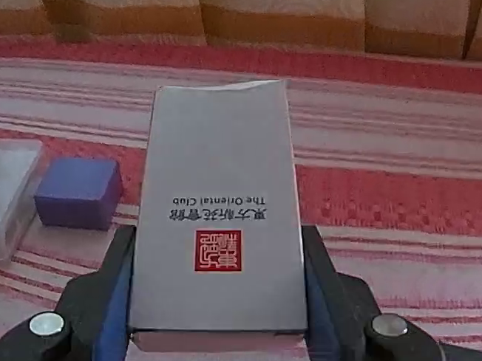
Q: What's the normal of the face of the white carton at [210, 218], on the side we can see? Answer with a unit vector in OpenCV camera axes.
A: (-0.04, -0.51, -0.86)
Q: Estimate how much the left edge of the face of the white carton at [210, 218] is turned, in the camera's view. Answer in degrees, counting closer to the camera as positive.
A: -6
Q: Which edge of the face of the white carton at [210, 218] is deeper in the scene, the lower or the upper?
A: upper
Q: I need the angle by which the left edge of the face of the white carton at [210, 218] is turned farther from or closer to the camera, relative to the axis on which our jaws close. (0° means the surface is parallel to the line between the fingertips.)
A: 5 deg farther
